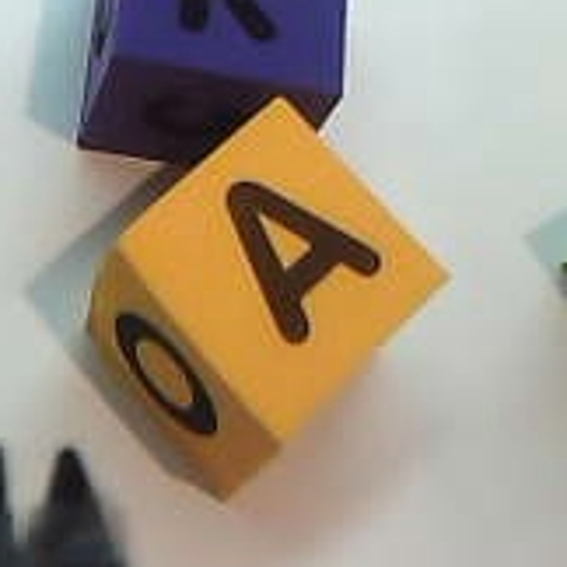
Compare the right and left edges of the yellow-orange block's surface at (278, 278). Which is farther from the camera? the right edge
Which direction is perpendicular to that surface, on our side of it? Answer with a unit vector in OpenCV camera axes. [0.26, -0.30, -0.92]
